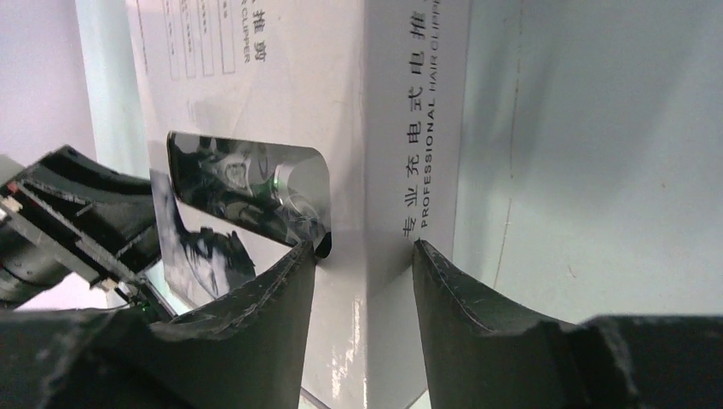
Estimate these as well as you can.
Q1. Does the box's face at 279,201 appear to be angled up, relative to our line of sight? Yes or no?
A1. no

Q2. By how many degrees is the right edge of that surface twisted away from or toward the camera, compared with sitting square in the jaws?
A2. 42 degrees toward the camera

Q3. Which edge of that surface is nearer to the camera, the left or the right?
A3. the right edge

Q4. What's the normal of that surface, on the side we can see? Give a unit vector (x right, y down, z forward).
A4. x=-0.67, y=0.18, z=-0.72

